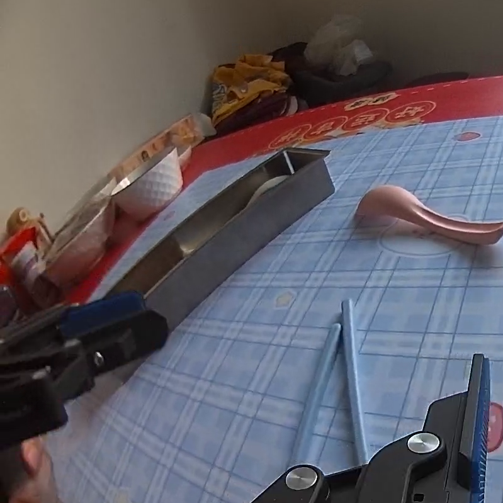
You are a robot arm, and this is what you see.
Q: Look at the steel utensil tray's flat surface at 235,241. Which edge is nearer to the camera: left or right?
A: left
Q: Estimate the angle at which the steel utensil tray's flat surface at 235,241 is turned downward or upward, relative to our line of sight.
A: 20 degrees down
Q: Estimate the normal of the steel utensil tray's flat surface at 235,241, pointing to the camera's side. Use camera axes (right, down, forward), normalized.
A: (0.45, 0.32, -0.83)
